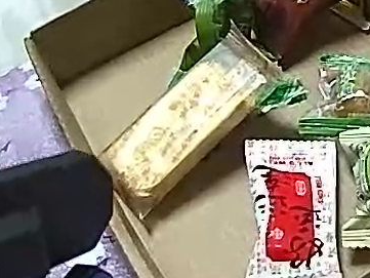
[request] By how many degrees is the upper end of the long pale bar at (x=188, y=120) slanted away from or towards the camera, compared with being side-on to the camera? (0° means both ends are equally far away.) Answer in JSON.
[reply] {"direction": "away", "degrees": 6}
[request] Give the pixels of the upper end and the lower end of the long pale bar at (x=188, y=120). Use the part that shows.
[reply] (x=260, y=46) and (x=117, y=195)
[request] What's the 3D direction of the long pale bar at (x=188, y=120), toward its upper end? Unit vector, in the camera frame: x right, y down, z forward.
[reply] x=0.69, y=-0.72, z=0.08
